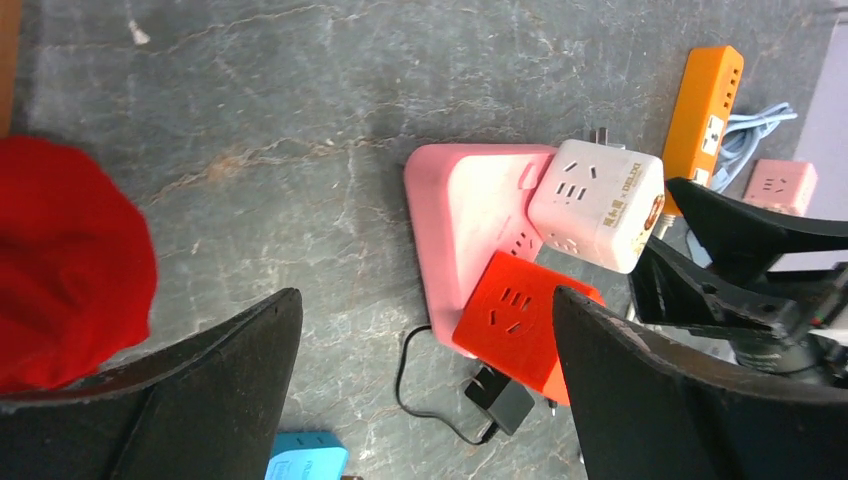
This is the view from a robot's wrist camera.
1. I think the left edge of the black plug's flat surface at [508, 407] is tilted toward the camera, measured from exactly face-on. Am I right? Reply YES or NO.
YES
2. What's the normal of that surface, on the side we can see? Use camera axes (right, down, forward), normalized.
(0.57, 0.25, -0.78)
